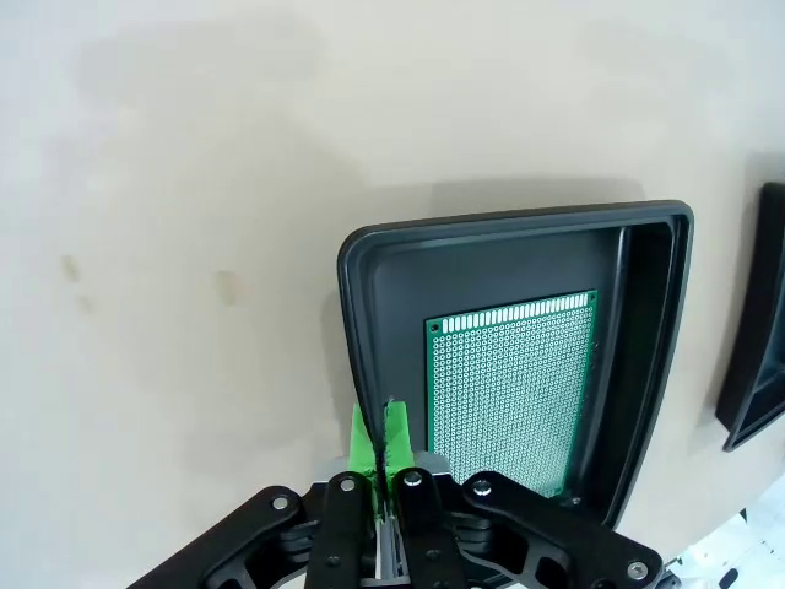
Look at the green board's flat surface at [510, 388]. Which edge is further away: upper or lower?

lower

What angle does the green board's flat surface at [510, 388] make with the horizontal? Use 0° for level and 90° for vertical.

2°

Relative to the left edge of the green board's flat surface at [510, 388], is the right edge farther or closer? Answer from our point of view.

farther

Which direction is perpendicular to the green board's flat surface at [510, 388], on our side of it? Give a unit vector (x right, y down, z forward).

(0.24, 0.34, -0.91)

